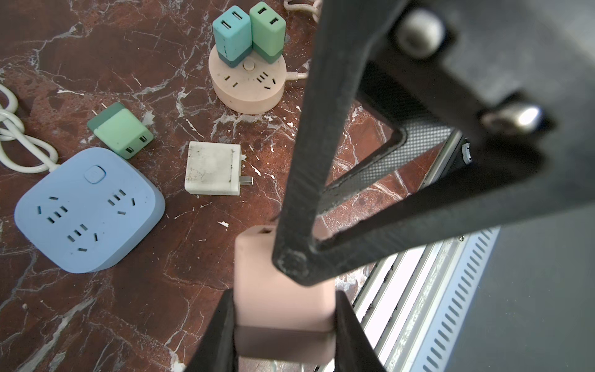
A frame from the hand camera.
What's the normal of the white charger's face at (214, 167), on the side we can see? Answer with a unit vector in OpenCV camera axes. (0.20, -0.24, -0.95)
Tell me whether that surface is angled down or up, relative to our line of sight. Up.
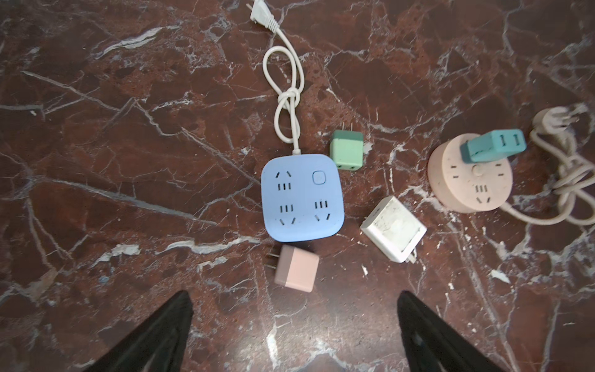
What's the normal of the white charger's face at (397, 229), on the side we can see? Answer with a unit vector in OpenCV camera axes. (0.07, -0.20, -0.98)
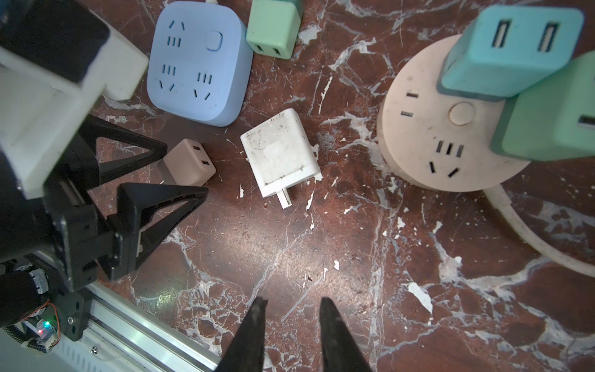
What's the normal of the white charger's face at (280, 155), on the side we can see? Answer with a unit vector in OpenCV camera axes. (-0.23, 0.04, -0.97)
